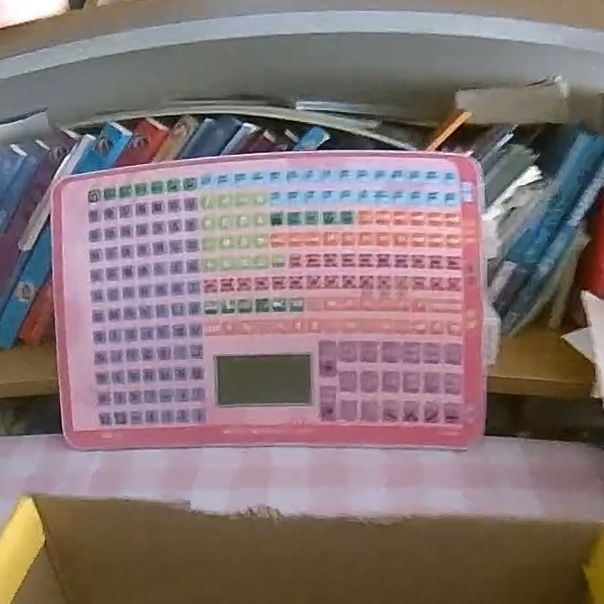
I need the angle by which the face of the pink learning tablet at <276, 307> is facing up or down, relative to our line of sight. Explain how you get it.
Normal (right, down, forward): [-0.08, -0.04, -1.00]
Result: 2° up
